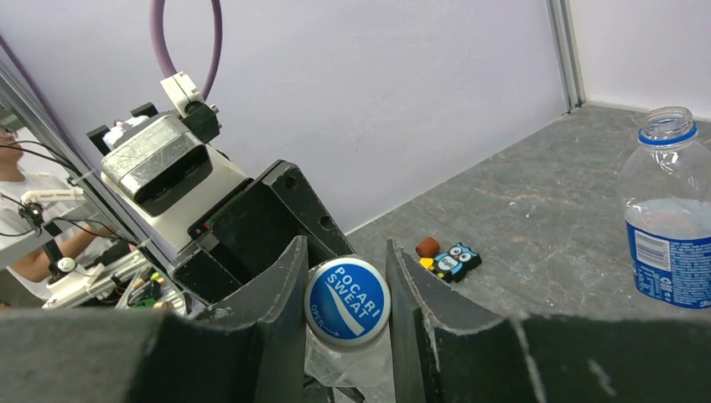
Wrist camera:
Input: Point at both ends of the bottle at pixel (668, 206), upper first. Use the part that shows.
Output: (663, 108) and (674, 306)
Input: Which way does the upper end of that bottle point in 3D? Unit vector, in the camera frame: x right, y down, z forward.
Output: [-0.34, -0.88, -0.33]
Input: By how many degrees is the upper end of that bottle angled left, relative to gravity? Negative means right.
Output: 1
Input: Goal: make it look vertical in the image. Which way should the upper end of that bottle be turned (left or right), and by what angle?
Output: Turn it 3° right
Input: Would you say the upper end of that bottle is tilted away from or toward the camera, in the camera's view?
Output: Toward
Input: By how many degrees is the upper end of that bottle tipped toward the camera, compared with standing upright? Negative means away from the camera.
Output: -8
